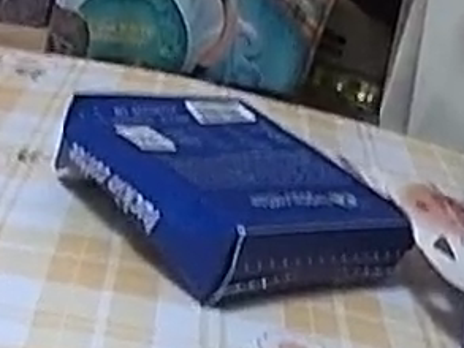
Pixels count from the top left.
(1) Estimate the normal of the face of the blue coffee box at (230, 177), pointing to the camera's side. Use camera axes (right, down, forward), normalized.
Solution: x=0.26, y=-0.90, z=-0.34
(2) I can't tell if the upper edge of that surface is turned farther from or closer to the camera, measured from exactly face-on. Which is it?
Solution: Farther.
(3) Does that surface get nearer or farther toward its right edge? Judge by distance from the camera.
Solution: Farther.
